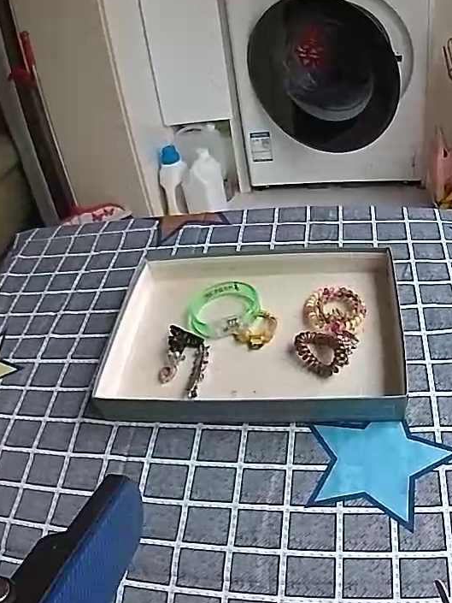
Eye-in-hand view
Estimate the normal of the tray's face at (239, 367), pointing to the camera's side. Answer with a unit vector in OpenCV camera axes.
x=-0.18, y=-0.73, z=-0.66
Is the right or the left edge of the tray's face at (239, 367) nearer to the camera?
Right.
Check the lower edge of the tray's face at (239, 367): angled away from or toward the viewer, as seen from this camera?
Toward.
